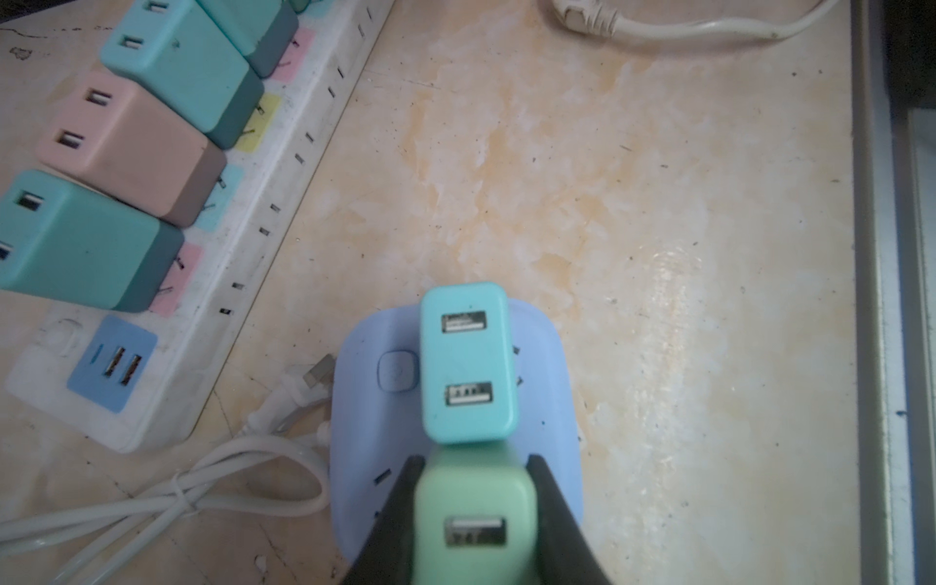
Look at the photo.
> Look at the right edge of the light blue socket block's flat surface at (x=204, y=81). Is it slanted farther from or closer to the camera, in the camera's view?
Farther from the camera
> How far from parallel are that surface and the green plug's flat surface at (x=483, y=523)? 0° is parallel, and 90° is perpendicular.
82 deg
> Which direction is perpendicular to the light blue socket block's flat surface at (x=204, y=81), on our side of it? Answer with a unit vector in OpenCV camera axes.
x=0.93, y=0.30, z=-0.21
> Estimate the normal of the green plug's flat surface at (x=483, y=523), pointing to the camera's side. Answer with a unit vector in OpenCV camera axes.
x=-0.02, y=-0.15, z=-0.99
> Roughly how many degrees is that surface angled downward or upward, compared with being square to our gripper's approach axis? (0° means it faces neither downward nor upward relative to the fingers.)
36 deg upward
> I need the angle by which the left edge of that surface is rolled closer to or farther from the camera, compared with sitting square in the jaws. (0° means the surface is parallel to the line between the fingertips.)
1 deg farther from the camera
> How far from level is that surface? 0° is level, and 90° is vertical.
7 deg
